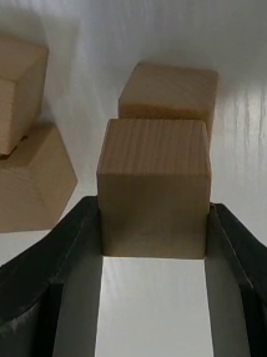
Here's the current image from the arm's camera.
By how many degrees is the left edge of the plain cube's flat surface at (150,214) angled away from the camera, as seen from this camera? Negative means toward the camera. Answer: 5
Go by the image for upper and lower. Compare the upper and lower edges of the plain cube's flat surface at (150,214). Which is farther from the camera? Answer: the lower edge
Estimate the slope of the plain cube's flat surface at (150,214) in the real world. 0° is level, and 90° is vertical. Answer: 7°
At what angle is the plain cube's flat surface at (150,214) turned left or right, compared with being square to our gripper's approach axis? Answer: 4° left
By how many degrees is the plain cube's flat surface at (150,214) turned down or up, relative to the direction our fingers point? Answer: 20° up
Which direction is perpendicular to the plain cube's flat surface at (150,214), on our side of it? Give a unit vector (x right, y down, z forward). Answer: [-0.10, 0.55, -0.83]
